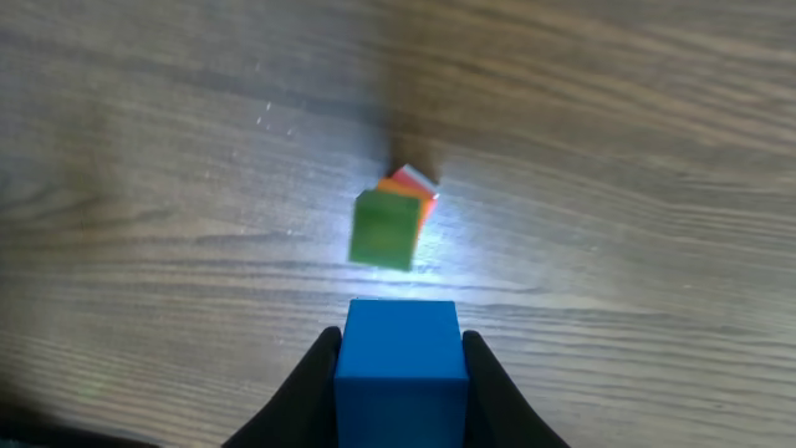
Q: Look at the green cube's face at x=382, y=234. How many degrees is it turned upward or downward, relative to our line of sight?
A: downward by 13 deg
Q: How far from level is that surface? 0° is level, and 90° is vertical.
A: 3 deg
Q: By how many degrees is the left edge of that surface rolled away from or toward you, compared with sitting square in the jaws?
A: toward me by 2 deg
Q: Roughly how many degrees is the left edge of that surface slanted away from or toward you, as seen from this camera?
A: away from me by 5 deg
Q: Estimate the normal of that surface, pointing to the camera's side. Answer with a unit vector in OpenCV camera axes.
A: x=-0.04, y=0.20, z=-0.98
